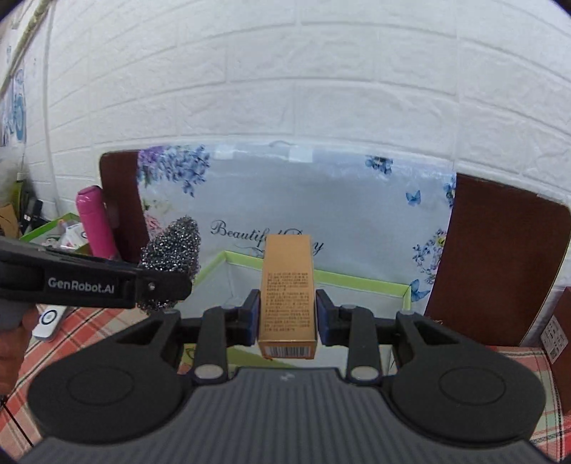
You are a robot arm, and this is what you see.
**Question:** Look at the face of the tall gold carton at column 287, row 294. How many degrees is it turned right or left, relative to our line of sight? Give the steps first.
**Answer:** Normal (right, down, forward): (-0.02, -0.72, -0.70)
Result: left by 1 degree

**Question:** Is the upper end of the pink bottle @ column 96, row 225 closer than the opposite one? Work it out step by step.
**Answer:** Ends: upper column 87, row 187; lower column 108, row 262
Axis, lower to upper (right, down, forward): (0.02, -0.89, -0.46)
Result: yes

